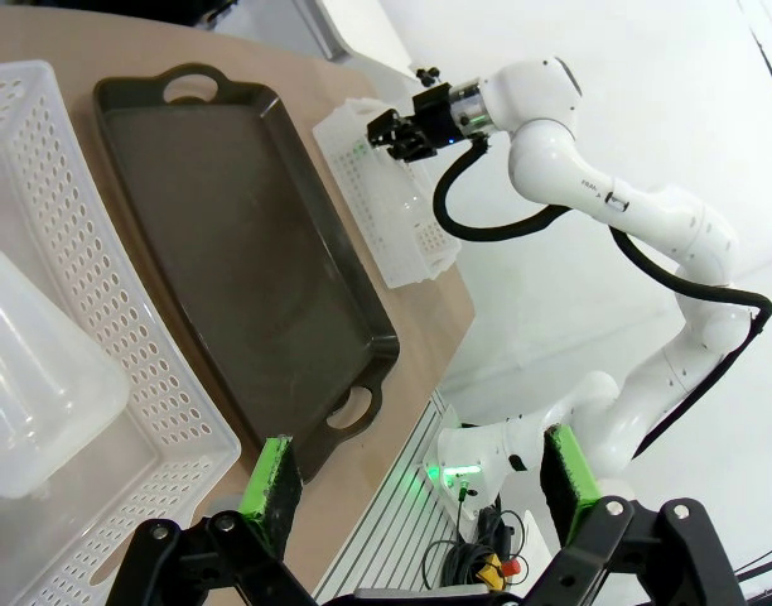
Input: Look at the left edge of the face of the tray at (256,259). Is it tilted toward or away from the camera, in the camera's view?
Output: toward
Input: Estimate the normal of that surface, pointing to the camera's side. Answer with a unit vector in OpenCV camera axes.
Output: x=0.83, y=-0.32, z=-0.45
